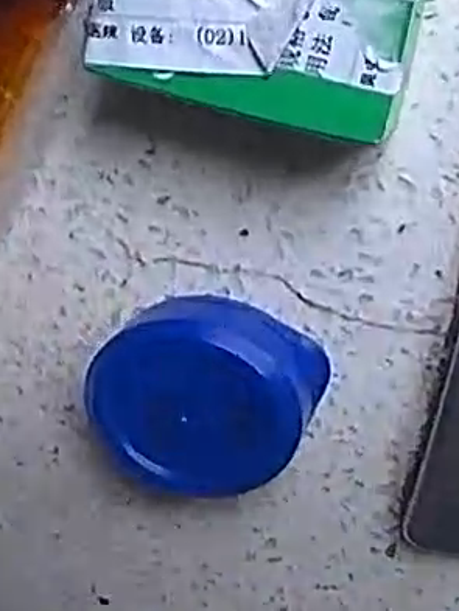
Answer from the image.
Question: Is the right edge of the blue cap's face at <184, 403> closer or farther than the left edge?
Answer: closer

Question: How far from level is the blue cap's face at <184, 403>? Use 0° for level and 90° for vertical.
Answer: 1°

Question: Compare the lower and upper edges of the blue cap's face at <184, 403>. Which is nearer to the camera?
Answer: upper

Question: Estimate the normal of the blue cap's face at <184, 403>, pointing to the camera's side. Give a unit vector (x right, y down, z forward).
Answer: x=-0.22, y=0.34, z=-0.92

